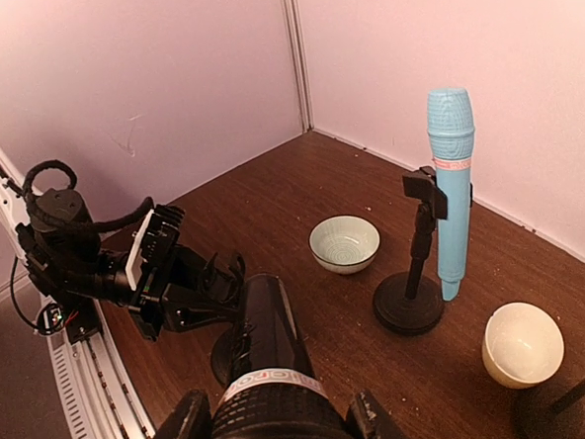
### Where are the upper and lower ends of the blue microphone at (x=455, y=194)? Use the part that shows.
(x=448, y=88) and (x=449, y=300)

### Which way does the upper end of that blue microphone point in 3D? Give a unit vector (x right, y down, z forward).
[-0.23, -0.85, -0.47]

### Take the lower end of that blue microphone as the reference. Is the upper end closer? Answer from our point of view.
Yes

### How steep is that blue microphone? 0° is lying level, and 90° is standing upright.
78 degrees

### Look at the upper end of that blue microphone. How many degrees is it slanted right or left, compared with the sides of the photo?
0 degrees

